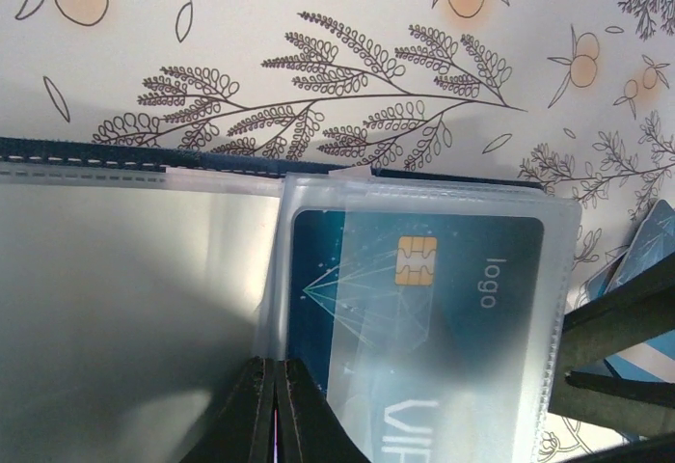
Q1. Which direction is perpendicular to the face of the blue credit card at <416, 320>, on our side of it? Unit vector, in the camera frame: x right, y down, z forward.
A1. (0.15, 0.18, -0.97)

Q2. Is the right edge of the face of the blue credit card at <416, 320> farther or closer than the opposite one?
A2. Farther

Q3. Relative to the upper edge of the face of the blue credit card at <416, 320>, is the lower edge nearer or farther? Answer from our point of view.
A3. Farther

